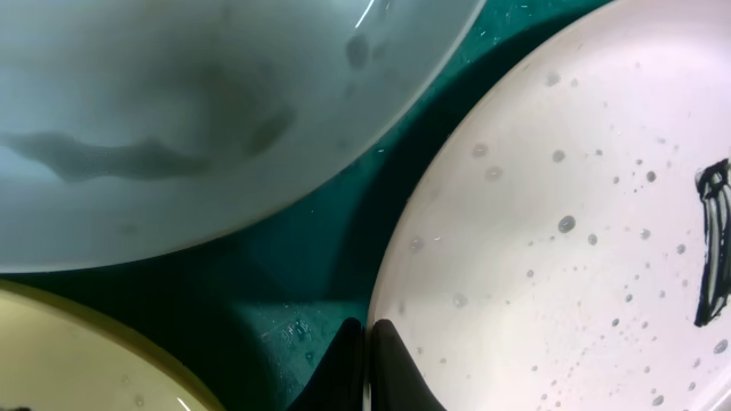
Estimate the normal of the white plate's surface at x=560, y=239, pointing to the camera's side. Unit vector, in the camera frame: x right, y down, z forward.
(0.23, 0.23, -0.95)
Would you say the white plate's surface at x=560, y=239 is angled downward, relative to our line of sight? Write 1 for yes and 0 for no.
1
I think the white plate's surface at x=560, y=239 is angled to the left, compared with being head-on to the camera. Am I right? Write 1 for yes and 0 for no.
0
